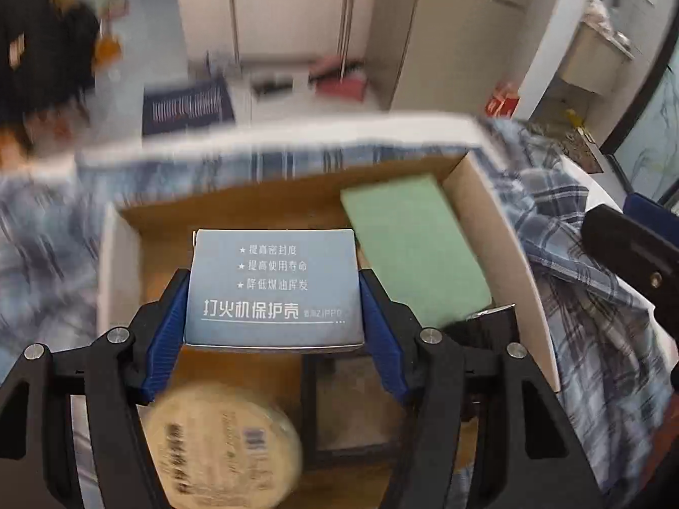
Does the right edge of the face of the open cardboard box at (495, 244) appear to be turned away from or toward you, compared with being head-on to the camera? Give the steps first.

Normal (right, down, forward): [-0.92, 0.19, -0.33]
Result: toward

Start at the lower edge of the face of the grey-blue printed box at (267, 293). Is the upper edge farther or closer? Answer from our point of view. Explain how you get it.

Normal (right, down, forward): [0.20, -0.38, -0.91]
Result: farther

